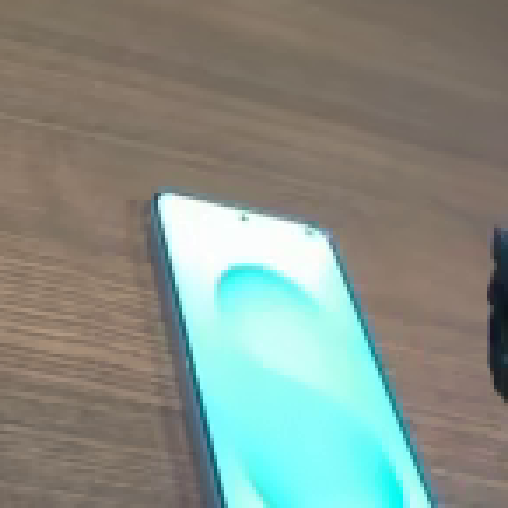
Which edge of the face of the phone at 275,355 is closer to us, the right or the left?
Left.
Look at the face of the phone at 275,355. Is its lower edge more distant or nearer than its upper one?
Nearer.
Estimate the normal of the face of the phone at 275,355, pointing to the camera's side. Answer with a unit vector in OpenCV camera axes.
[0.44, -0.64, -0.63]
